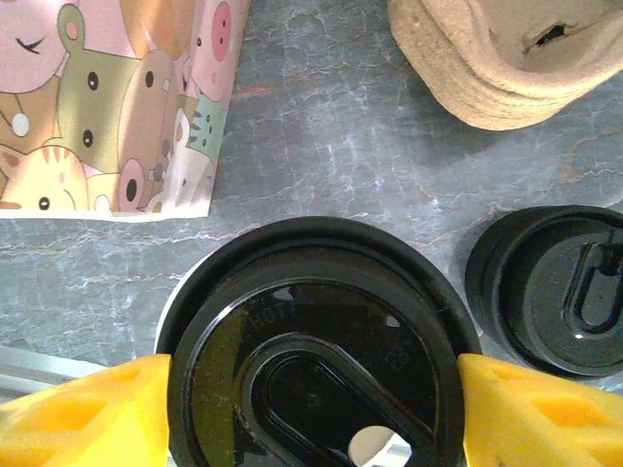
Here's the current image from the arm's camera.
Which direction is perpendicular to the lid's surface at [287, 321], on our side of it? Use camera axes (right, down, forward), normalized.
(-0.01, 0.08, -1.00)
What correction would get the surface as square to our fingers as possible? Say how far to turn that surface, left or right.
0 degrees
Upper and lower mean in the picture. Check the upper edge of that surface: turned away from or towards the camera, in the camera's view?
Towards
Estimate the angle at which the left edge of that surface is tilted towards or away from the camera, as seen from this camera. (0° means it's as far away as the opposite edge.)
4 degrees away
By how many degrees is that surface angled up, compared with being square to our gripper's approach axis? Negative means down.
22
